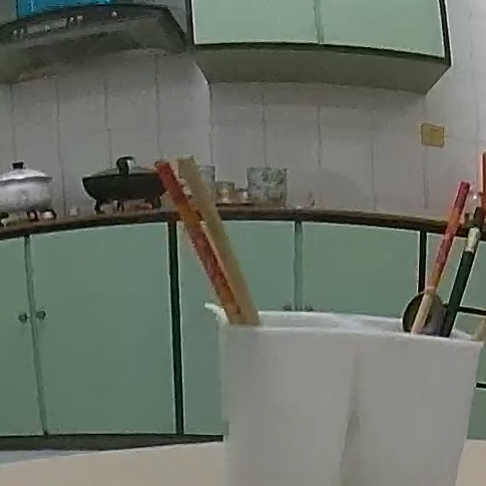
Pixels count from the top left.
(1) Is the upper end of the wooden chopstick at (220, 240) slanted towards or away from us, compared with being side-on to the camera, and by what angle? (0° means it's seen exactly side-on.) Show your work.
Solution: Ends: upper (183, 157); lower (254, 325)
Axis, lower to upper (right, down, forward): x=-0.31, y=-0.87, z=-0.39
Result: 23° towards
